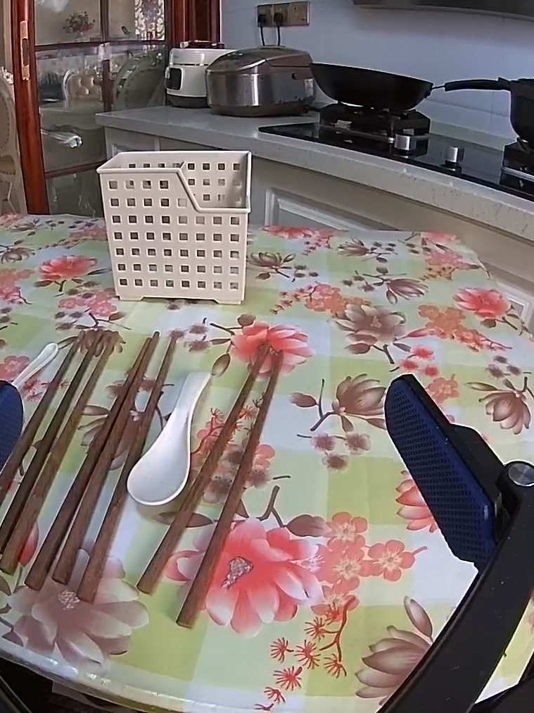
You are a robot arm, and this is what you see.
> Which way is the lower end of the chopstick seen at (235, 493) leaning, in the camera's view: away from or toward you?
Toward.
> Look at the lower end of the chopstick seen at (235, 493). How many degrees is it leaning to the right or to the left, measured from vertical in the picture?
Left by 20 degrees.
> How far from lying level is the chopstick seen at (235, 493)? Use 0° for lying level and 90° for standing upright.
1 degree.
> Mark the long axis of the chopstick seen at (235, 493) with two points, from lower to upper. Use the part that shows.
(183, 626) and (280, 356)
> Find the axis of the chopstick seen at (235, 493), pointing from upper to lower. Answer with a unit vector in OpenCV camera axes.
(-0.20, 0.60, -0.77)
